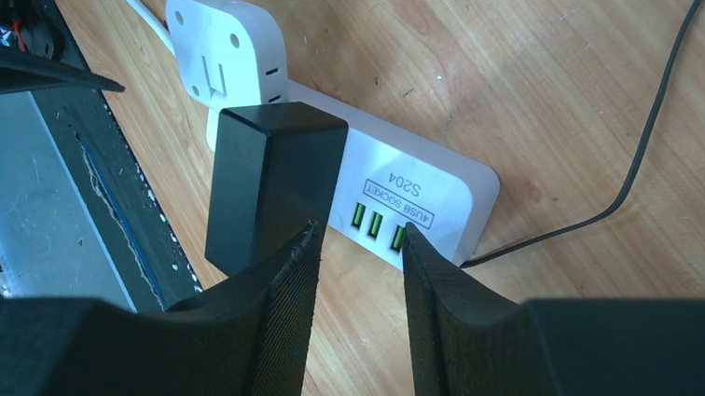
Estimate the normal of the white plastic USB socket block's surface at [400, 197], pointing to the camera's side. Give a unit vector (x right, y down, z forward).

[-0.60, 0.21, -0.77]

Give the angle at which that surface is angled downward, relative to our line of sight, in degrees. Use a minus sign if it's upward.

14

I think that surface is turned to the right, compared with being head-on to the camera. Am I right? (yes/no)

No

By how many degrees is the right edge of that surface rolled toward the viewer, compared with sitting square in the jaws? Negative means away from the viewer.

33

